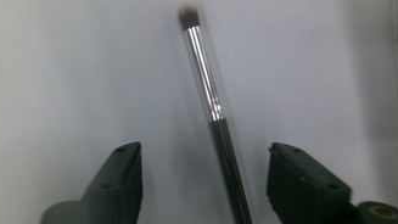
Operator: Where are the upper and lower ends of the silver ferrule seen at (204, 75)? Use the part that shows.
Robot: (190, 28) and (217, 120)
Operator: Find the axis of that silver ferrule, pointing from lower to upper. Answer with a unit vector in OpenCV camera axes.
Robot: (-0.29, -0.96, -0.02)
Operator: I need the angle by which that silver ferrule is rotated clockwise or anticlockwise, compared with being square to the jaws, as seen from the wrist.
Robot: 18 degrees anticlockwise
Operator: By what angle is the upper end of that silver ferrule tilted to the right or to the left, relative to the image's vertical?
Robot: 16 degrees to the left
